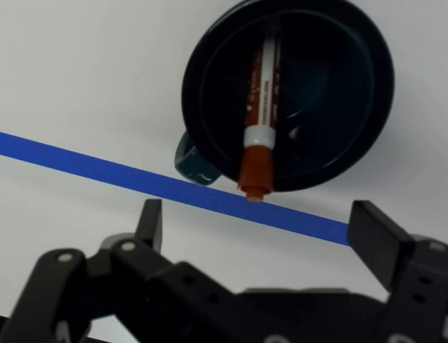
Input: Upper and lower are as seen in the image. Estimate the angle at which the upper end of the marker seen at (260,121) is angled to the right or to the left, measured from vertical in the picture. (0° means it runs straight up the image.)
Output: to the right by 5 deg
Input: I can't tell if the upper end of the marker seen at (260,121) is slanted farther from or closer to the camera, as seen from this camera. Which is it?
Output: farther from the camera
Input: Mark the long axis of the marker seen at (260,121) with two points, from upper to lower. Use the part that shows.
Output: (268,34) and (253,201)
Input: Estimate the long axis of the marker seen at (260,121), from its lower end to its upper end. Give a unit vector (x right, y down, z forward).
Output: (0.12, -0.94, 0.33)
